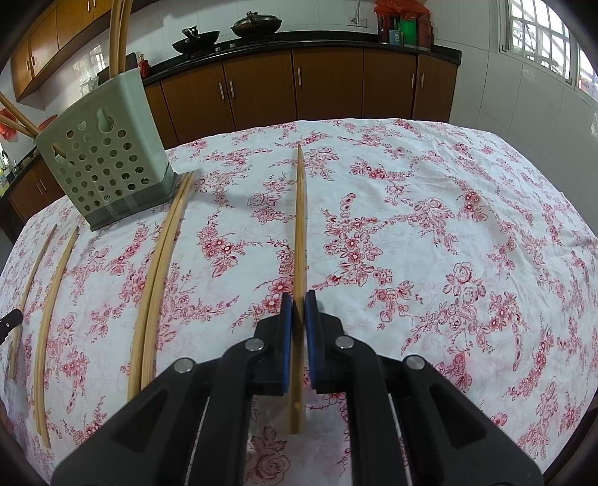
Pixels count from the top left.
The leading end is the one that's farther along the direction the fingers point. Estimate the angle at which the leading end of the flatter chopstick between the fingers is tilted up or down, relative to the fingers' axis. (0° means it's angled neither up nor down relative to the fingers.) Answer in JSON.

{"direction": "up", "degrees": 35}

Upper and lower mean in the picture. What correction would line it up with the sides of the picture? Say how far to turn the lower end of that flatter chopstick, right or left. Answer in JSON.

{"turn": "right", "degrees": 1}

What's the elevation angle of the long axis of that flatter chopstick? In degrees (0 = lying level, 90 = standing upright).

0 deg

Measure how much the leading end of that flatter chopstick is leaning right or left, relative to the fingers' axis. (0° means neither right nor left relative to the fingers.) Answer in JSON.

{"direction": "right", "degrees": 1}

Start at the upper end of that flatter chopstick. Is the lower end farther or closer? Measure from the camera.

closer

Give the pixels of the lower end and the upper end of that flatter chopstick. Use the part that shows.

[295, 433] and [301, 144]

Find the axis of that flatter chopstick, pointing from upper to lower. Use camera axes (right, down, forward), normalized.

(-0.02, 0.76, -0.65)

